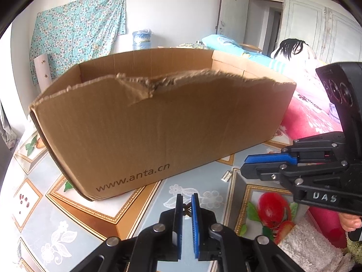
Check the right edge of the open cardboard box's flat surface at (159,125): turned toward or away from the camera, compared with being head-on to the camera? Away from the camera
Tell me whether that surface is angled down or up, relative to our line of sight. Down
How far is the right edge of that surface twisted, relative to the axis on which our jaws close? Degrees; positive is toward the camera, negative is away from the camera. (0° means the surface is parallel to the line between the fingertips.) -27
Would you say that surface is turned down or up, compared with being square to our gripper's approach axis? Down
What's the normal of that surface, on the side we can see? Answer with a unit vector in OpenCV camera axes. x=0.44, y=0.60, z=-0.67
